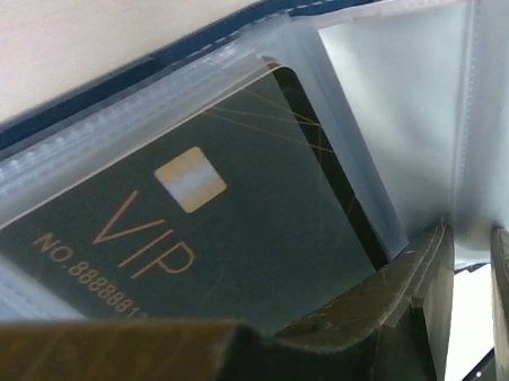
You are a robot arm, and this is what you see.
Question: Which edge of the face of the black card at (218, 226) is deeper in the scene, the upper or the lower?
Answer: The lower edge.

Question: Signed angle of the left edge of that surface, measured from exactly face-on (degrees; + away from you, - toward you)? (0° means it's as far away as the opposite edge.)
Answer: -19

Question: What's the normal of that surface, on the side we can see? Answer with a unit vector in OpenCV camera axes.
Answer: x=0.34, y=0.36, z=-0.87

